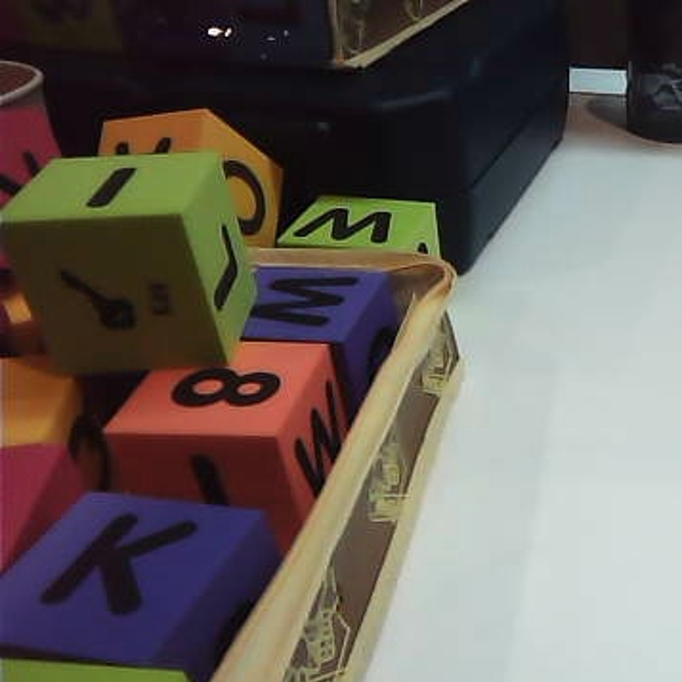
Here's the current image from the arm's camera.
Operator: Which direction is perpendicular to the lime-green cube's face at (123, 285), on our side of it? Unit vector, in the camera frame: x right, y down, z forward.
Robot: (-0.10, 0.50, -0.86)
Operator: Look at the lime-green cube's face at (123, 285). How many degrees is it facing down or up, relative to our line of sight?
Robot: 29° down
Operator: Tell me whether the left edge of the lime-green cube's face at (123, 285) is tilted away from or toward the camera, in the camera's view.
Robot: Away
